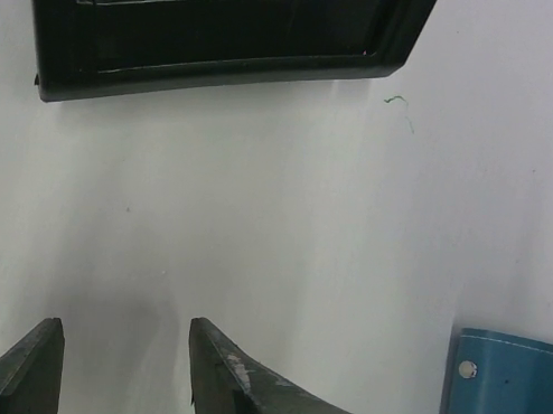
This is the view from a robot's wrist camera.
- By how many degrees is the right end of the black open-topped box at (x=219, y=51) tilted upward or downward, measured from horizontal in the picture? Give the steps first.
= Ends: right (x=427, y=42); left (x=35, y=61)
Result: 3 deg up.
